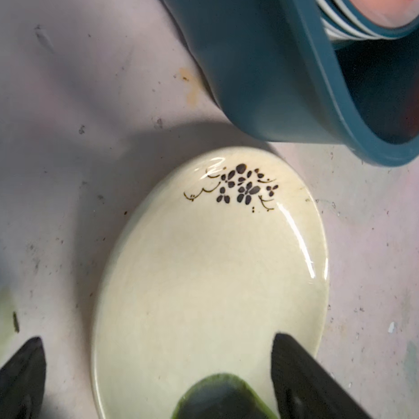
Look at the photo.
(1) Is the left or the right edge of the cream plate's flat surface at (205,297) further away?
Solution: right
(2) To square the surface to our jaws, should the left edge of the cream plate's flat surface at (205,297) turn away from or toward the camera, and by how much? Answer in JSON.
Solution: {"turn": "away", "degrees": 31}
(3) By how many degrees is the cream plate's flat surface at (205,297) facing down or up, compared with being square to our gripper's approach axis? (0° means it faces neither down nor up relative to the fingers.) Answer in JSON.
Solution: {"direction": "up", "degrees": 24}
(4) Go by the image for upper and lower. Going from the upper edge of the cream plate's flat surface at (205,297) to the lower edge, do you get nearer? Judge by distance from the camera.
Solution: no
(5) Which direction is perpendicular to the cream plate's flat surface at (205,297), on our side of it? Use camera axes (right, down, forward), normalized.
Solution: (0.66, 0.13, -0.74)
